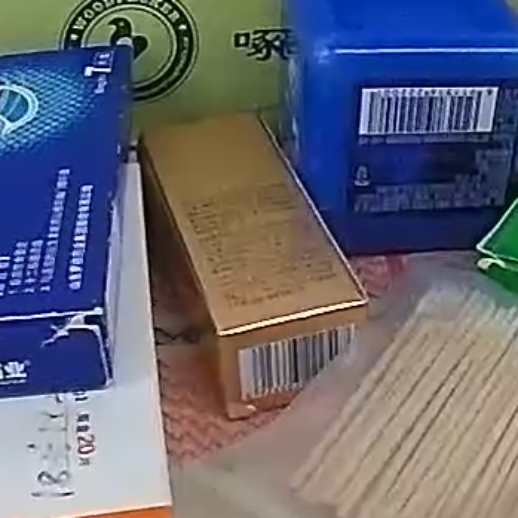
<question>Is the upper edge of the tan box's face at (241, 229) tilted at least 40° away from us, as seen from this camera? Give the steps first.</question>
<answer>Normal (right, down, forward): [-0.05, -0.78, -0.62]
Result: Yep</answer>
